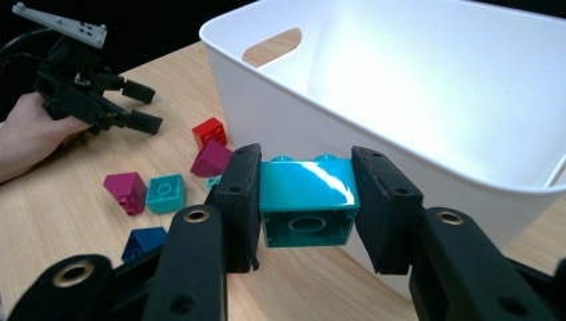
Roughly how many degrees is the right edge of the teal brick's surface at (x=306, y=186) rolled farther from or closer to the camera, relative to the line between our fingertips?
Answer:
closer by 1°
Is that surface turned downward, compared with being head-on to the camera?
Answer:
no
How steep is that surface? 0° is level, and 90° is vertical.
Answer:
9°
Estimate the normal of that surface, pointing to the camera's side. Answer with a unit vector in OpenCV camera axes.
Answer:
(0.00, -0.59, -0.81)
